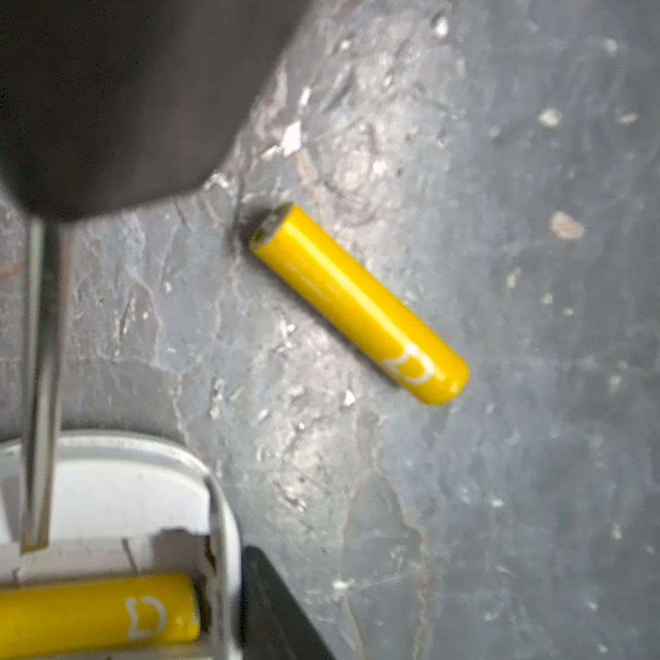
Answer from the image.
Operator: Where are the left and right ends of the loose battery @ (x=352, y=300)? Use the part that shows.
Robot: (x=265, y=216) and (x=453, y=399)
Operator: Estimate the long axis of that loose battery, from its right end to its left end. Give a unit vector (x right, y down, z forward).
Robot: (-0.63, -0.64, -0.44)
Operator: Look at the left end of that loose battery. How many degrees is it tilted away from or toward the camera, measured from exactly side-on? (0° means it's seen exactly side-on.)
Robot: 27° toward
